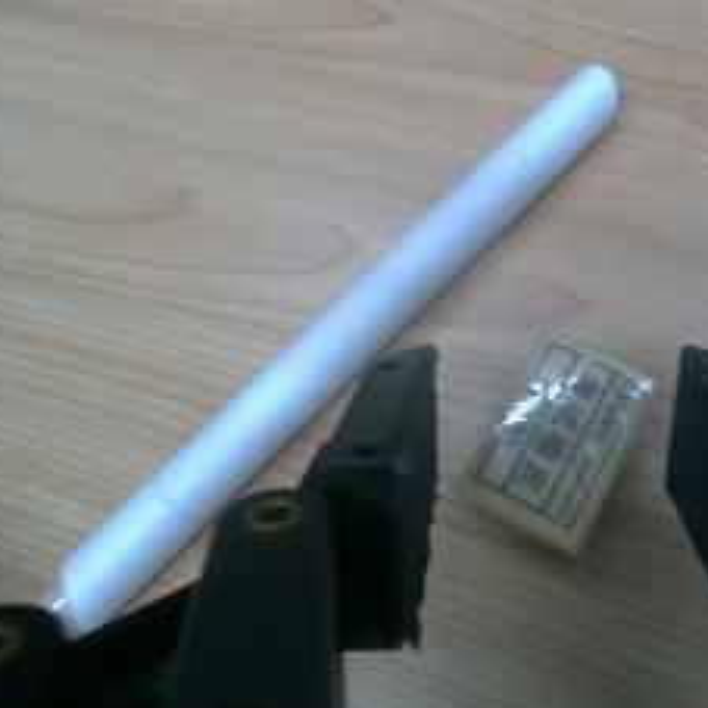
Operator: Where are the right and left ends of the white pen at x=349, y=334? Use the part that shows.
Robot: x=618, y=80 and x=49, y=620
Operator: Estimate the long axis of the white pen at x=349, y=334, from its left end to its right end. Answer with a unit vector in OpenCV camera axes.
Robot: x=0.71, y=-0.70, z=0.08
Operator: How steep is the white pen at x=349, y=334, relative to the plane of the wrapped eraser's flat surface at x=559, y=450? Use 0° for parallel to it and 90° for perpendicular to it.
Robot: 1 degree
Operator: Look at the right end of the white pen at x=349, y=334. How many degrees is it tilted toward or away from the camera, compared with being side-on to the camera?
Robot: 7 degrees away from the camera
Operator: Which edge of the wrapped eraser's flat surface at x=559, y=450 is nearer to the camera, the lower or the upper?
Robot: The lower edge
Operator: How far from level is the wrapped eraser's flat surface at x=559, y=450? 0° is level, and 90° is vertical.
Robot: 3 degrees
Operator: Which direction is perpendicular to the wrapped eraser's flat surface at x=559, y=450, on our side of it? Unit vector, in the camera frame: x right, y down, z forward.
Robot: x=-0.25, y=-0.34, z=-0.90
